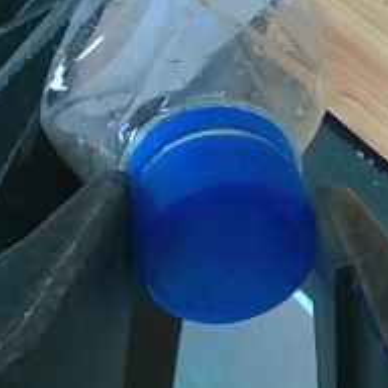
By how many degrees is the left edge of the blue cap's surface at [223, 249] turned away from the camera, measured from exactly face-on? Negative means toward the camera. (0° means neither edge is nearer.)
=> 0
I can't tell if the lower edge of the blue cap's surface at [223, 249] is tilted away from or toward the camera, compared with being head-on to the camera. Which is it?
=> away from the camera
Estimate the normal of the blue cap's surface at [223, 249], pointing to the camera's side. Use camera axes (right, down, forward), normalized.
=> [-0.03, 0.47, -0.88]
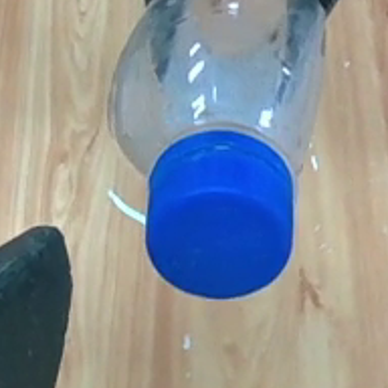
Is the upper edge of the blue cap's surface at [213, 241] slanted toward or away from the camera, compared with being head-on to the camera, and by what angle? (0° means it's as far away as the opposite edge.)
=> 34 deg toward the camera
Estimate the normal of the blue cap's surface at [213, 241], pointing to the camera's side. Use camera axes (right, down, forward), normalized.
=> [-0.06, 0.51, -0.86]
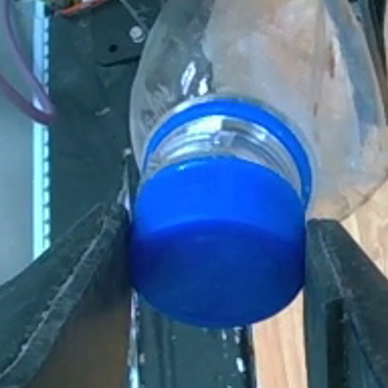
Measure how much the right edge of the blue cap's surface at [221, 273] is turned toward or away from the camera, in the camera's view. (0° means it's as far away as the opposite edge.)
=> 1 deg toward the camera
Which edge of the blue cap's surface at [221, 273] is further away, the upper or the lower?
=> the lower edge
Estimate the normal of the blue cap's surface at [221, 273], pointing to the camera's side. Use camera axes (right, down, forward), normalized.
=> [-0.04, 0.63, -0.77]
